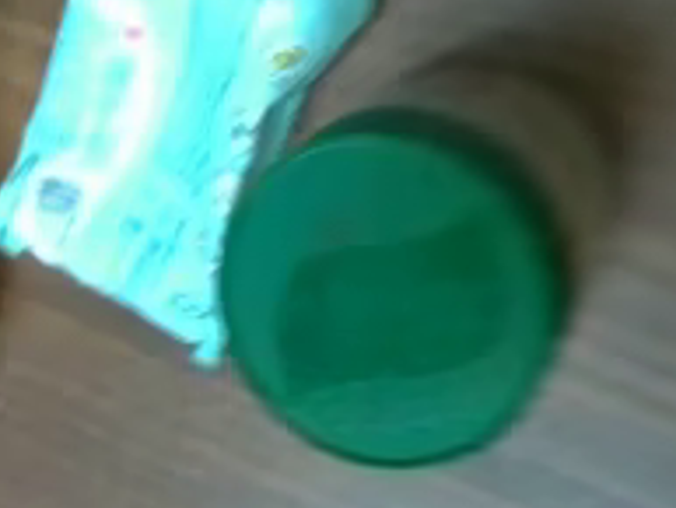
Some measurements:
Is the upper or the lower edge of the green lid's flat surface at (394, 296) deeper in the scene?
The lower edge
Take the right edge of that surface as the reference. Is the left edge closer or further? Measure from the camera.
Further
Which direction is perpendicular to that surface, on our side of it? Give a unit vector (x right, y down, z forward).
[-0.34, 0.30, -0.89]
